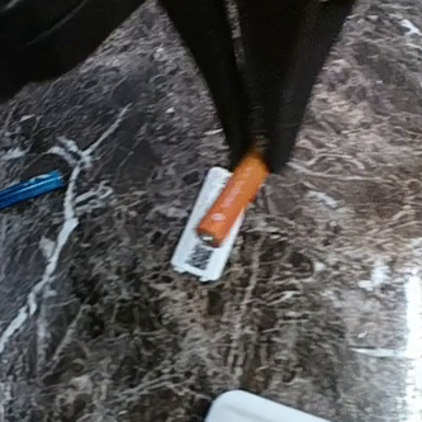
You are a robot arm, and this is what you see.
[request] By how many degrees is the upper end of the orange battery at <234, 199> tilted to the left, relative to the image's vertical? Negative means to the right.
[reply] -33
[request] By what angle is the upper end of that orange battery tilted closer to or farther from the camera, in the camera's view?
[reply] 32 degrees farther from the camera
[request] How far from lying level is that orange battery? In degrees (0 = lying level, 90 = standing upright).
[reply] 3 degrees
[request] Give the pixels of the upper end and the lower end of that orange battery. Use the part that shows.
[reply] <262, 155> and <205, 241>
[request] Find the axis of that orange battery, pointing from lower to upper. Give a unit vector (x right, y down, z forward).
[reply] x=0.51, y=-0.72, z=0.48
